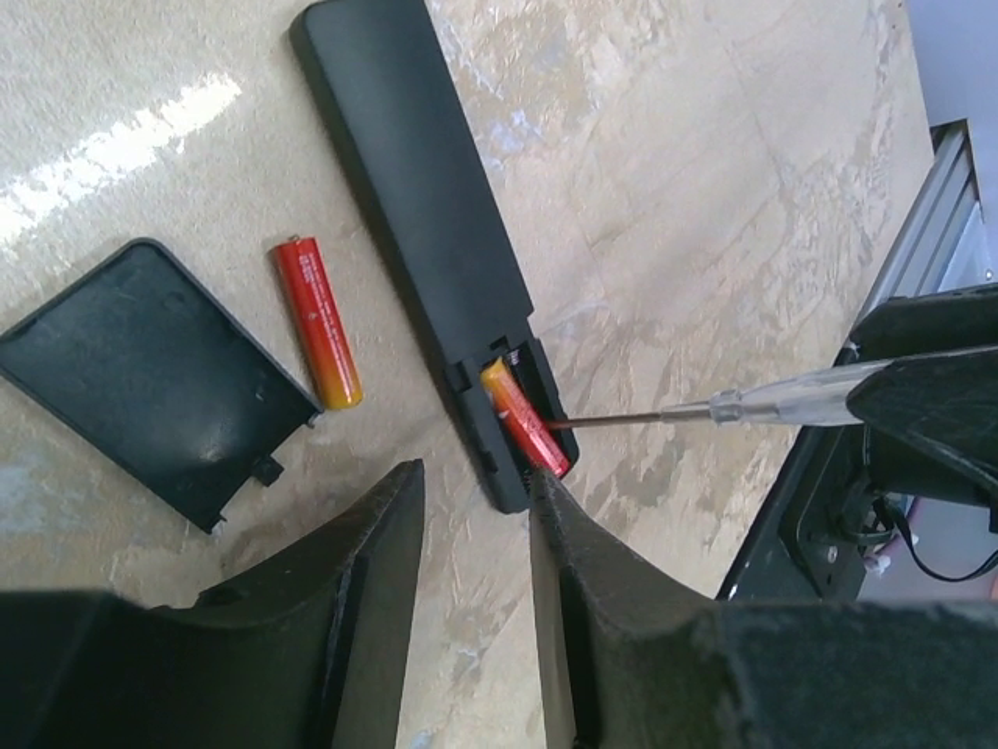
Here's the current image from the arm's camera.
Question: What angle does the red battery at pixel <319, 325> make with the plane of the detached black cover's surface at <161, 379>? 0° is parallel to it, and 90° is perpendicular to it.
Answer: 0°

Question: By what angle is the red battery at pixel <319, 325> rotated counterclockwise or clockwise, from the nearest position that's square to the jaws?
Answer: counterclockwise by 15°

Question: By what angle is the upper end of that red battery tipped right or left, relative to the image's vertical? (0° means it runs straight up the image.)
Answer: left by 16°

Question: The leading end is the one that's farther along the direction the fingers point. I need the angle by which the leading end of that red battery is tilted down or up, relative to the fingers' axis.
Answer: up by 56°

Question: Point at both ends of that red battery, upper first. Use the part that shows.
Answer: <294, 237> and <344, 409>

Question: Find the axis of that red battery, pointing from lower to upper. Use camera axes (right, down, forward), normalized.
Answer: [-0.21, -0.95, -0.24]

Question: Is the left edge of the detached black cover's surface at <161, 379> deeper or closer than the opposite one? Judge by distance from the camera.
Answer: closer

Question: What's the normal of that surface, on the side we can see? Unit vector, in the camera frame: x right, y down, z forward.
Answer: [0.64, 0.05, -0.76]

